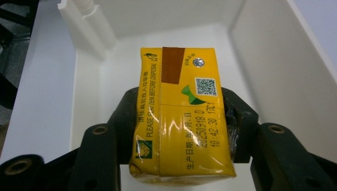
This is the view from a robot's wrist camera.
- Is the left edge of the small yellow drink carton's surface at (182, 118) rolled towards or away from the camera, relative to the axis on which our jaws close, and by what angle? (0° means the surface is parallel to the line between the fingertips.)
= 1 degree away.
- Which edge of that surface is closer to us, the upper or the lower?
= Lower.
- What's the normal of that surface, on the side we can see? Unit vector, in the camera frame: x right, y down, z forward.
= x=0.00, y=-0.43, z=-0.90
